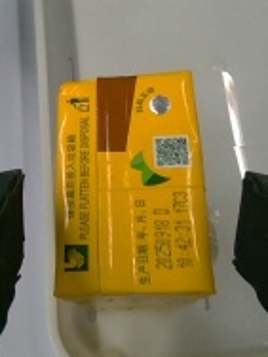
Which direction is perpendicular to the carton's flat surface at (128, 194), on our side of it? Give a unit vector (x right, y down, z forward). [0.01, -0.34, -0.94]
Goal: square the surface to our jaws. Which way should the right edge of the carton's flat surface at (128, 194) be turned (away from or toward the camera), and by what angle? turn it away from the camera by 5 deg
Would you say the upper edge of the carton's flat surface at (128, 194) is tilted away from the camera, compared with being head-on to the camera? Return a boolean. true
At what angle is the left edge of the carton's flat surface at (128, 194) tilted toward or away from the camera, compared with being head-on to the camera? 0 deg
